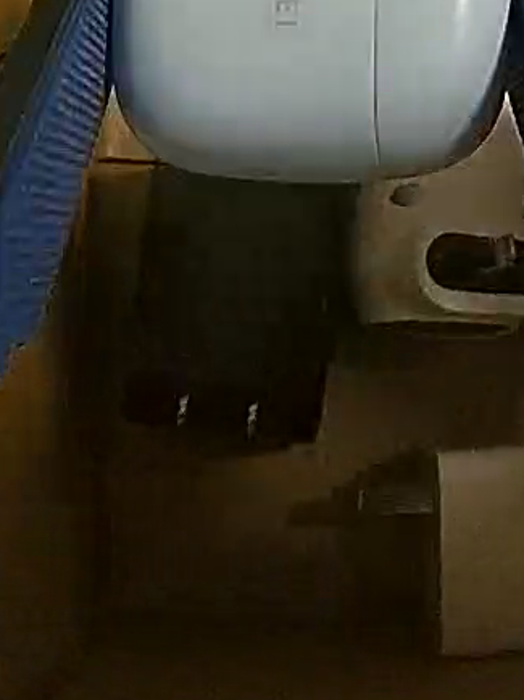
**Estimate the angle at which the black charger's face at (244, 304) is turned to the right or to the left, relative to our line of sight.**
5 degrees left

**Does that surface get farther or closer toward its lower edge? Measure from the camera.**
closer

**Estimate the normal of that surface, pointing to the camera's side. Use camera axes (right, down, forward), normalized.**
[-0.07, -0.10, -0.99]

